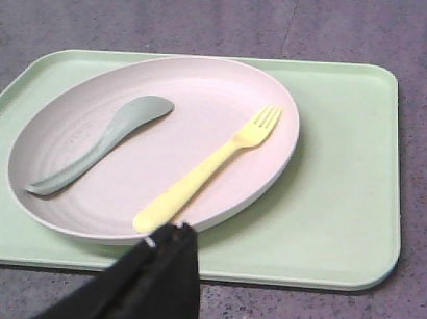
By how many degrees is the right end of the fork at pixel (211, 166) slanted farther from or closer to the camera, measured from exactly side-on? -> 29° farther
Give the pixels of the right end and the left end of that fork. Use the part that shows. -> (279, 107) and (136, 230)
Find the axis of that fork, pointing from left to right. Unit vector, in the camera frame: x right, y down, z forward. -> x=0.66, y=-0.57, z=0.48
